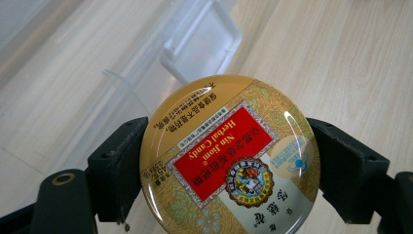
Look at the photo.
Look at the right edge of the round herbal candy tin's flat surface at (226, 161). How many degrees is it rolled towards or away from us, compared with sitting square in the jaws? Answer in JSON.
{"direction": "towards", "degrees": 1}
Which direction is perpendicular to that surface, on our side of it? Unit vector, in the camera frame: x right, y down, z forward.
(-0.01, -0.20, -0.98)
